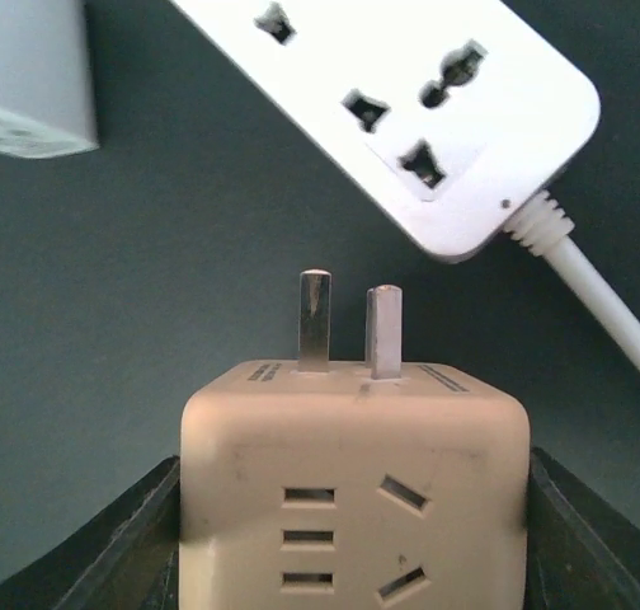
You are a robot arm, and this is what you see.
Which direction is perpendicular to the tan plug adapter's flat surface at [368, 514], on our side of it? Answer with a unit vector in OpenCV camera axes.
[-0.03, -0.02, -1.00]
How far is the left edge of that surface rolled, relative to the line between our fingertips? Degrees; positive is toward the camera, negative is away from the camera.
1
